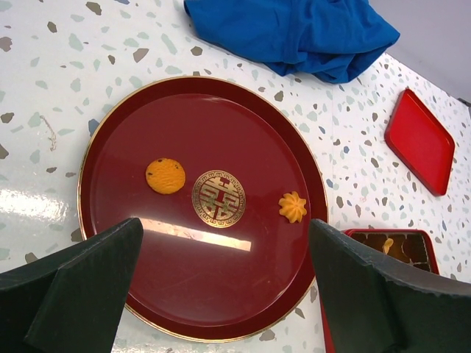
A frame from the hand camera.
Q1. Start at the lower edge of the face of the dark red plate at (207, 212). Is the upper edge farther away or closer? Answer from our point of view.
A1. farther away

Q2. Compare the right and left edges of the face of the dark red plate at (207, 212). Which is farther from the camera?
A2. right

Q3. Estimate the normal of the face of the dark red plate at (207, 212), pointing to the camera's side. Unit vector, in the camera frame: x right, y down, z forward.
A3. [0.45, -0.28, -0.85]

